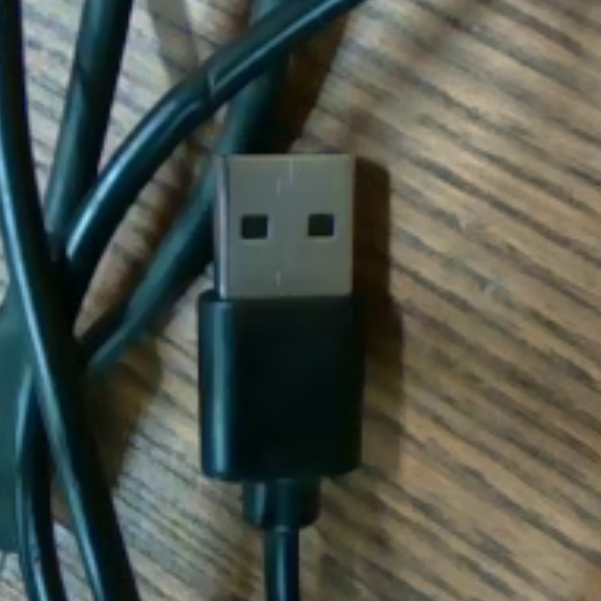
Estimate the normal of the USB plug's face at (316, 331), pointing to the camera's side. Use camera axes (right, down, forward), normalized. x=0.08, y=0.11, z=-0.99
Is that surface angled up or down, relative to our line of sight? Down.
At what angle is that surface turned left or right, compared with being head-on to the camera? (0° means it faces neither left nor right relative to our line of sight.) 6 degrees right.
